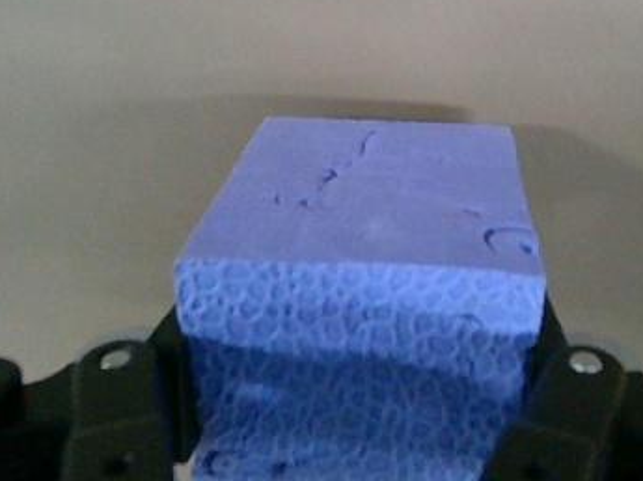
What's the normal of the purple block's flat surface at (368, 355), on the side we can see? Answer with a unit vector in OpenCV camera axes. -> (-0.14, 0.45, -0.88)
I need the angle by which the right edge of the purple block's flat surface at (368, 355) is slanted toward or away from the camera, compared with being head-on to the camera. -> 5 degrees toward.
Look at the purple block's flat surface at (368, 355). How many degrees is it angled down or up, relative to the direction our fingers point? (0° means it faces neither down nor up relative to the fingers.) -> 7 degrees down.
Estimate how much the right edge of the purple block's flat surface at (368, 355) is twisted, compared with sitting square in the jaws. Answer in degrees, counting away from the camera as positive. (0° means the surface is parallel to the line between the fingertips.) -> -1
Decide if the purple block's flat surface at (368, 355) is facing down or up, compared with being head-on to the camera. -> Down.
